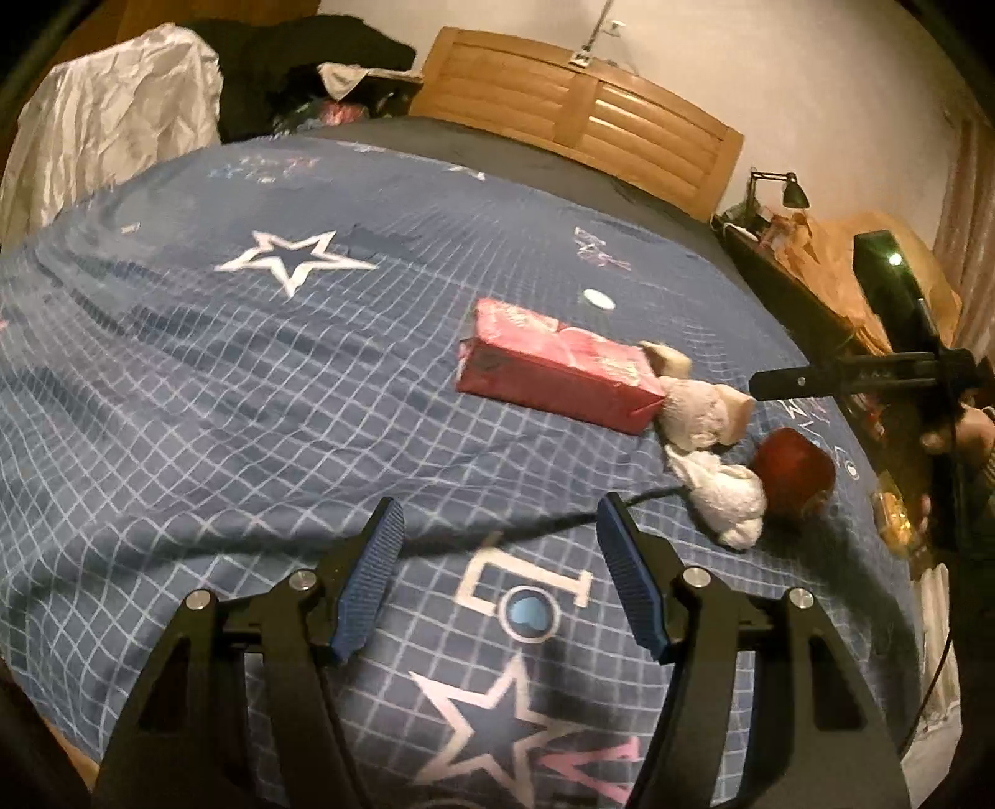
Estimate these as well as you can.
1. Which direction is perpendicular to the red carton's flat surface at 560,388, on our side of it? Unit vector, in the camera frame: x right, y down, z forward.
x=0.07, y=0.49, z=-0.87
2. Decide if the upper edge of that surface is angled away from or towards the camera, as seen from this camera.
towards the camera
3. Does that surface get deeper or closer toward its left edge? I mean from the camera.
closer
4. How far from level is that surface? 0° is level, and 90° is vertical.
75 degrees
